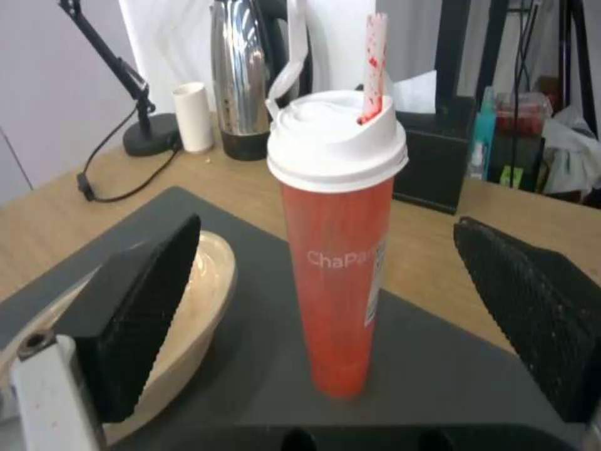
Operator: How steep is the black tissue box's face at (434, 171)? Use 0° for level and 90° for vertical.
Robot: 88°
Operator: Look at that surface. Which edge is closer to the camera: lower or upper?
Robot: upper
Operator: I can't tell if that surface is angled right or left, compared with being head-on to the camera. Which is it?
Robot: left
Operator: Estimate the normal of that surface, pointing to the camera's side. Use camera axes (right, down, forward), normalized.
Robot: (-0.48, 0.49, -0.73)
